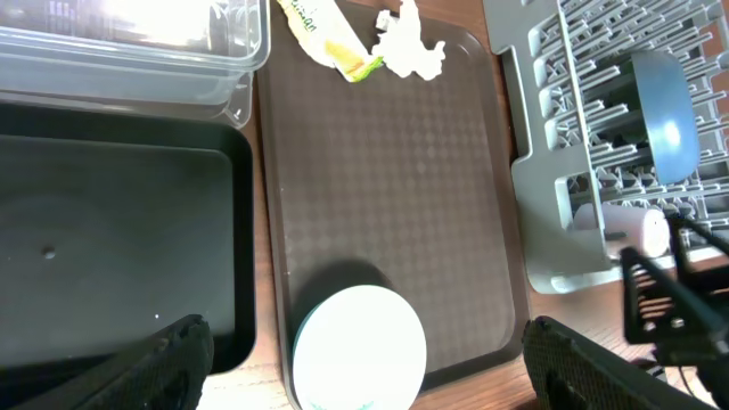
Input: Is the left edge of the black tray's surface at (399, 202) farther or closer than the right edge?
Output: closer
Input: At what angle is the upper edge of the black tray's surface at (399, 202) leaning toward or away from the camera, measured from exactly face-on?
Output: 11° away from the camera
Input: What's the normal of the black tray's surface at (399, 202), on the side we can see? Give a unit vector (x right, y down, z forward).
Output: x=0.44, y=-0.16, z=-0.88
